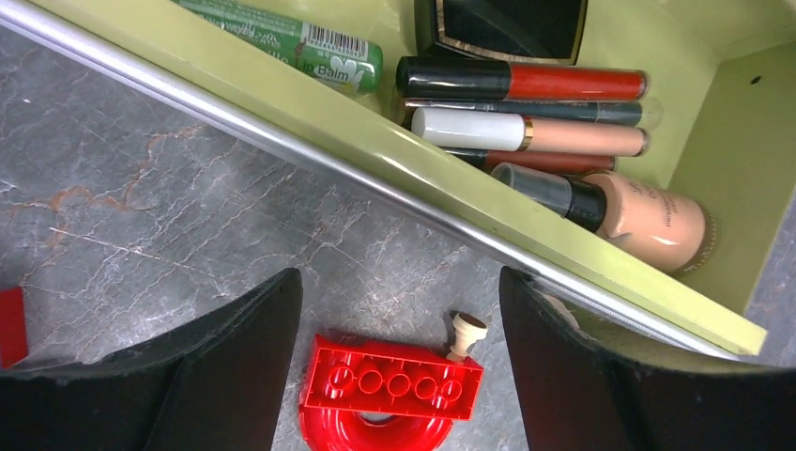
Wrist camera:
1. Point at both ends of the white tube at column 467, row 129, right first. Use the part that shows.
column 524, row 135 and column 411, row 124
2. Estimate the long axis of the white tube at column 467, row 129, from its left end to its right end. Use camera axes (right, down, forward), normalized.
x=0.96, y=0.02, z=0.28
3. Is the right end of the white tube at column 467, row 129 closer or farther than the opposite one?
farther
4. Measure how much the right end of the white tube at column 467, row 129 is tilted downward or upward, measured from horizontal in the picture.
6° down
